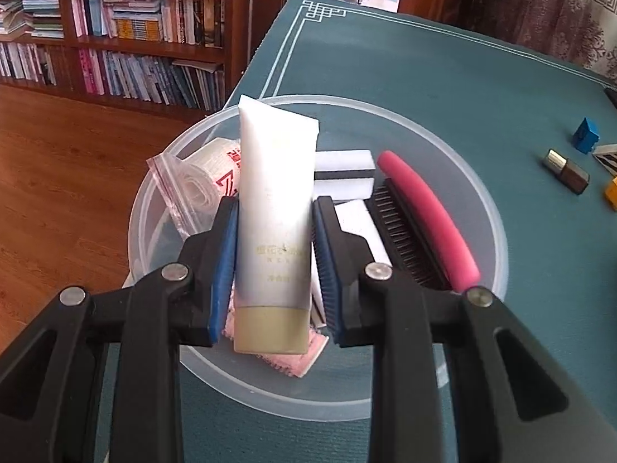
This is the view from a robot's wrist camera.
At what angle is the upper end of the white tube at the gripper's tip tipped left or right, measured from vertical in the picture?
2° right

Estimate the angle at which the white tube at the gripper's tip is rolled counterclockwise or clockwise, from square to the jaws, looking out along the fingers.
3° clockwise

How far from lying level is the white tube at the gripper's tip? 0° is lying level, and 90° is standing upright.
29°

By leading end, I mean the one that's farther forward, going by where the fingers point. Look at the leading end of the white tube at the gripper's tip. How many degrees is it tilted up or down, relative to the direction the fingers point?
52° up

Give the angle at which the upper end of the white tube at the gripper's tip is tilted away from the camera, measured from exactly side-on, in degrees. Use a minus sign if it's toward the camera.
5

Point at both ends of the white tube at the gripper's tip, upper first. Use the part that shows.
<281, 96> and <269, 357>

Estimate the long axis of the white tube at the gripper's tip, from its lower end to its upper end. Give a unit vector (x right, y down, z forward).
(0.02, -1.00, 0.07)

